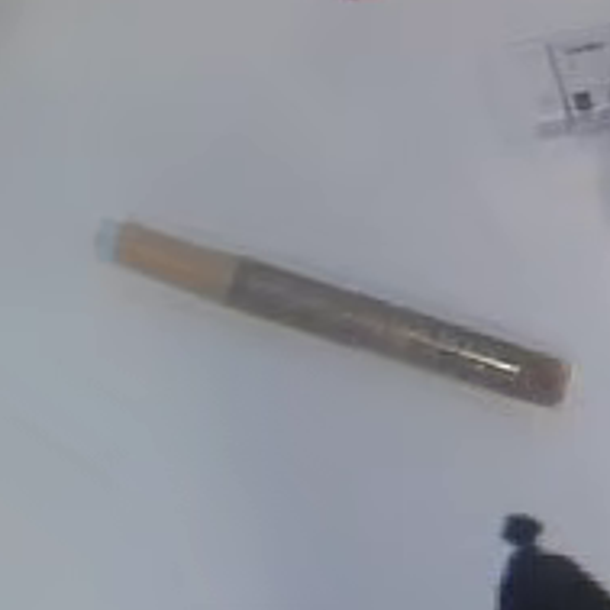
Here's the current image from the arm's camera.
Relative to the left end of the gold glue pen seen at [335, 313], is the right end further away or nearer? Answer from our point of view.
further away

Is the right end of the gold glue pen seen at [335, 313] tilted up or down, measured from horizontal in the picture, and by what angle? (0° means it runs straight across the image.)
18° down

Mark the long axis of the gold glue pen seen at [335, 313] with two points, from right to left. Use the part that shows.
[567, 388] and [111, 242]

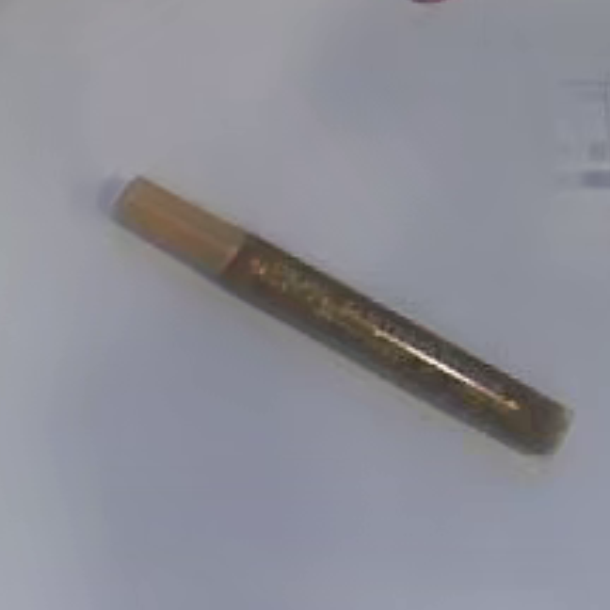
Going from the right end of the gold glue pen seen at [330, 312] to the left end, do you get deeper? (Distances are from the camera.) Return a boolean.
false

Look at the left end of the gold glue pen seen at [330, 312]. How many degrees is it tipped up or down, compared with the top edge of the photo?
29° up

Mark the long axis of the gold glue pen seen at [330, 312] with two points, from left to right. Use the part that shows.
[120, 195] and [561, 440]

